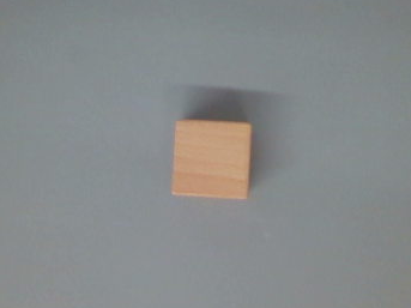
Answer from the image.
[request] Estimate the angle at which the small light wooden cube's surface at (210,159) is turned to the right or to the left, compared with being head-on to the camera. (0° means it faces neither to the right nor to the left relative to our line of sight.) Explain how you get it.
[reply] Normal (right, down, forward): (-0.04, 0.01, -1.00)
Result: 2° left
